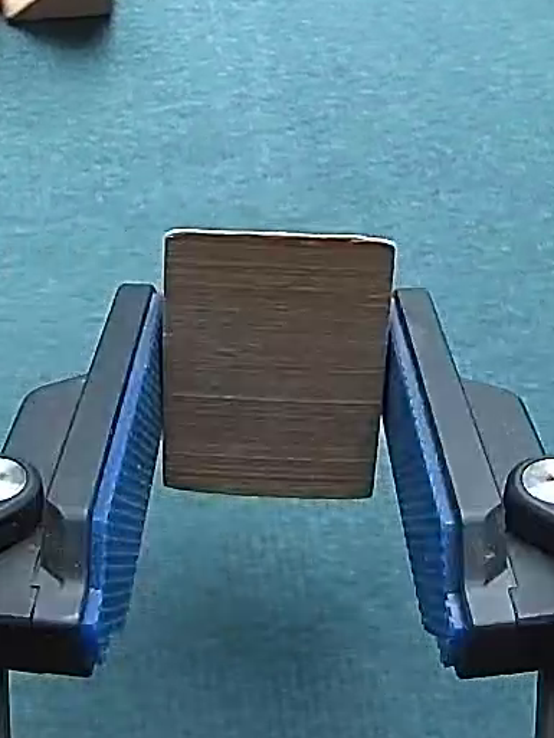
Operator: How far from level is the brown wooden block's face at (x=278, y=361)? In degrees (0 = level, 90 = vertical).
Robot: 50 degrees
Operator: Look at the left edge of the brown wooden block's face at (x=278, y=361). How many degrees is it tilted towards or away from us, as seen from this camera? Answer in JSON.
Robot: {"direction": "towards", "degrees": 1}
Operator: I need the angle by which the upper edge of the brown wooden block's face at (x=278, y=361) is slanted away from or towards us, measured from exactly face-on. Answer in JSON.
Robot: {"direction": "towards", "degrees": 27}
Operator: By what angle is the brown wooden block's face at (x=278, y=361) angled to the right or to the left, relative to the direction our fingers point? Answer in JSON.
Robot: {"direction": "none", "degrees": 0}
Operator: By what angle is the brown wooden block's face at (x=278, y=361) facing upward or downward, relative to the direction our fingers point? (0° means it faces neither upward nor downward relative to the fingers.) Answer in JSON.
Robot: {"direction": "up", "degrees": 7}
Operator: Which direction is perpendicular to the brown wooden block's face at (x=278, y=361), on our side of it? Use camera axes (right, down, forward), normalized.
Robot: (0.02, 0.45, -0.89)
